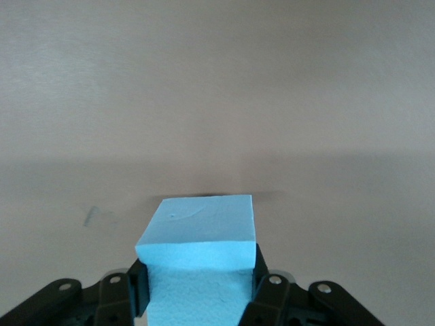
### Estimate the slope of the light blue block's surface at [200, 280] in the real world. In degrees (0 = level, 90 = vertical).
3°.

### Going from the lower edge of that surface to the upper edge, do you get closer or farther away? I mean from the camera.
Closer.

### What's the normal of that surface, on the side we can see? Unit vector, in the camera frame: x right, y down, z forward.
[-0.03, 0.17, -0.98]

